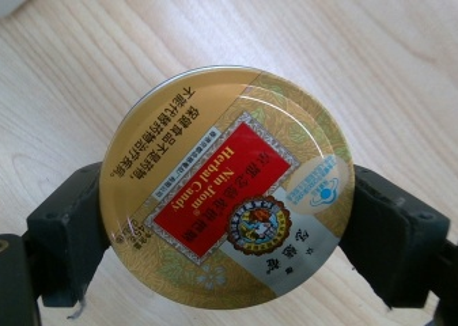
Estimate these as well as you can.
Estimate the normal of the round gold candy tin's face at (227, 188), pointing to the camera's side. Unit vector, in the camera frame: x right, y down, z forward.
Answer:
[0.13, 0.18, -0.98]
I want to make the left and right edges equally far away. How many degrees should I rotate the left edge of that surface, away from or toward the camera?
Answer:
Turn it away from the camera by 7 deg.
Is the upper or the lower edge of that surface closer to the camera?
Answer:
The upper edge.
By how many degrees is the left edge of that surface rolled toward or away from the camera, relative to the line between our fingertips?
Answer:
Toward the camera by 1 deg.
